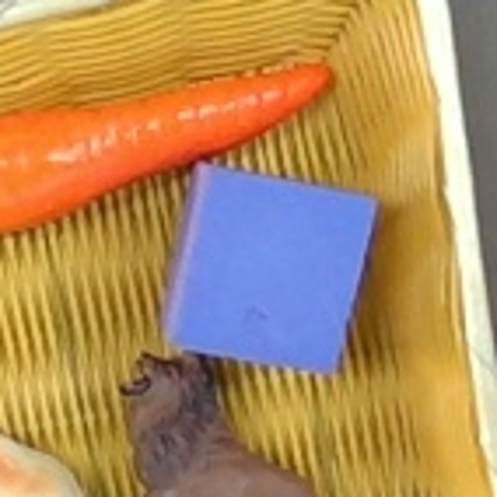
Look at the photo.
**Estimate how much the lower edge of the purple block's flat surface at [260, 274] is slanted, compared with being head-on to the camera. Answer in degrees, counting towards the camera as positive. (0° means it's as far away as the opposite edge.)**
-4

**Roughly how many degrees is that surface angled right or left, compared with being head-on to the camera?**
5° right

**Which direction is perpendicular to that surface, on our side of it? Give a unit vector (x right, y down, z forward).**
[0.08, 0.04, -1.00]

